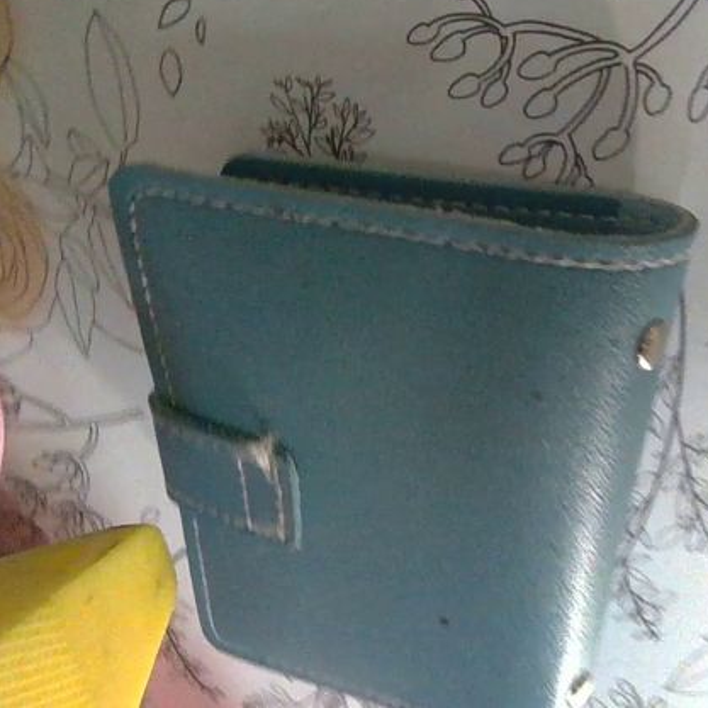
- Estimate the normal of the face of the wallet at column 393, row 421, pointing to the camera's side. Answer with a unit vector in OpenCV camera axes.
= (-0.38, 0.50, -0.78)
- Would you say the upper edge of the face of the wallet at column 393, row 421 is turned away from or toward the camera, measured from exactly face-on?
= Toward.
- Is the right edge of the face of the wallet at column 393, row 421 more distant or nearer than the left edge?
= Nearer.
